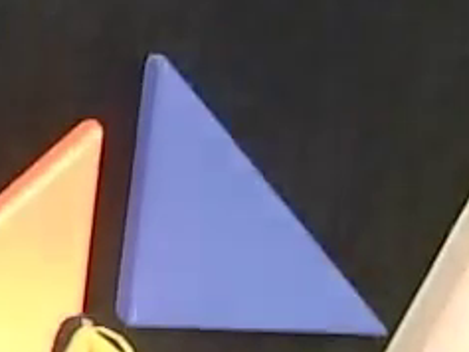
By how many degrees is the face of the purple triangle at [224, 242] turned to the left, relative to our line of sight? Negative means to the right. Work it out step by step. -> Normal (right, down, forward): (0.40, 0.19, -0.90)
Result: -24
